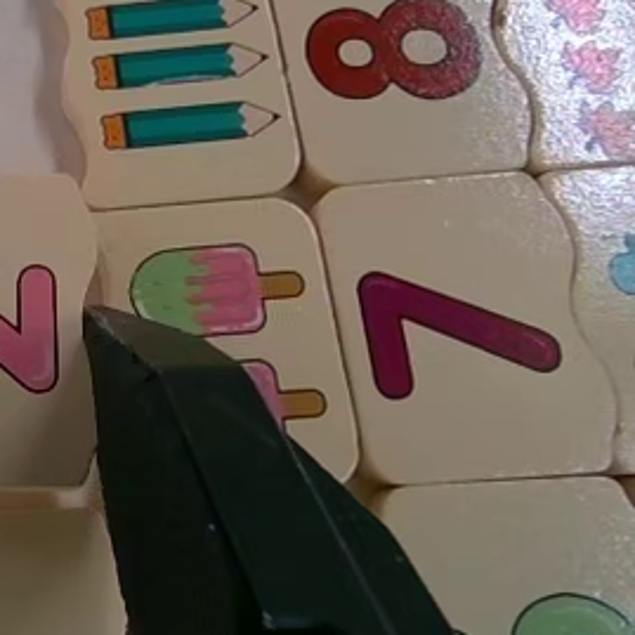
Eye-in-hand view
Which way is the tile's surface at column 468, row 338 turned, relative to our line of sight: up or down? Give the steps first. Normal (right, down, forward): [0.31, -0.22, -0.92]
Result: Up.
